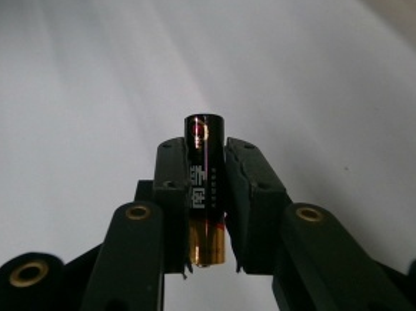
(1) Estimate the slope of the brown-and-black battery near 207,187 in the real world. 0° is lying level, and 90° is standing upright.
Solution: 7 degrees
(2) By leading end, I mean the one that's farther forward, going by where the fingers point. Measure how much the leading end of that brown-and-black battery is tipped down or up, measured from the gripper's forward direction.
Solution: up by 57 degrees
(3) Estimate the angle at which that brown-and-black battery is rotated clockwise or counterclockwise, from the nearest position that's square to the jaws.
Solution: counterclockwise by 1 degree
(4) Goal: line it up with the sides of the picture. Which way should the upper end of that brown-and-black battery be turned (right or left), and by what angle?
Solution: turn it right by 2 degrees
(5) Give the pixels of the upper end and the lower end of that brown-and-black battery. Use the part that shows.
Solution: 205,114 and 209,266
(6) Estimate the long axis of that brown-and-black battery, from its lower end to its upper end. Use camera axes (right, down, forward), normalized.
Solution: x=-0.03, y=-0.98, z=0.22
